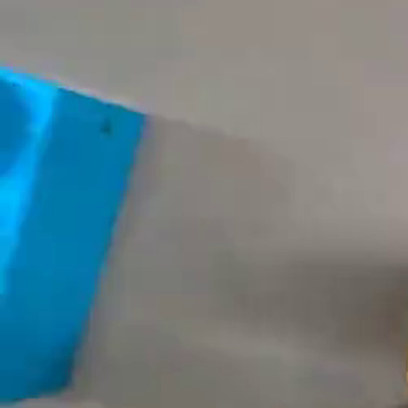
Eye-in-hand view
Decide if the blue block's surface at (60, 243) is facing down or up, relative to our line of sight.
Down
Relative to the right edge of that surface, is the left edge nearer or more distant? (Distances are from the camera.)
Nearer
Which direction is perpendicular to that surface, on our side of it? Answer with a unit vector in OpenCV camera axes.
x=0.82, y=0.27, z=-0.50
